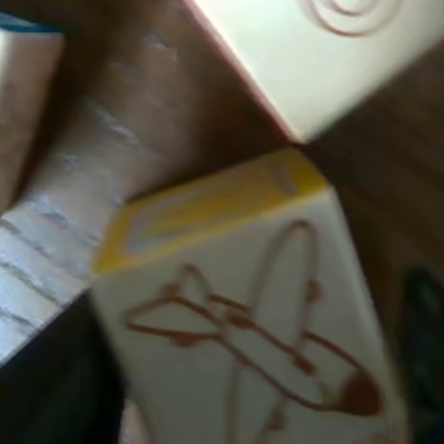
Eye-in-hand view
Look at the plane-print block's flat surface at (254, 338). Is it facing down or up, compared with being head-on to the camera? down
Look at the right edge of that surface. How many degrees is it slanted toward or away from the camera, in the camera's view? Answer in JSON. {"direction": "away", "degrees": 4}
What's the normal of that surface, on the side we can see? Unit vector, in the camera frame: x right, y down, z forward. x=0.01, y=0.21, z=-0.98
